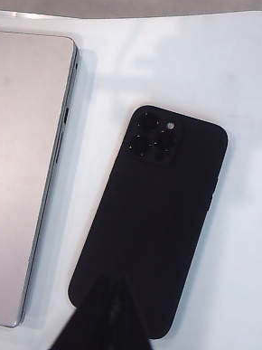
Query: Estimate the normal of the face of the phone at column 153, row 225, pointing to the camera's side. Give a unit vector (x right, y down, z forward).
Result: [-0.08, -0.12, -0.99]
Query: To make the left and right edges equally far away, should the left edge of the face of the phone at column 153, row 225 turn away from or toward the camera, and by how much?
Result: Turn it toward the camera by 1 deg.
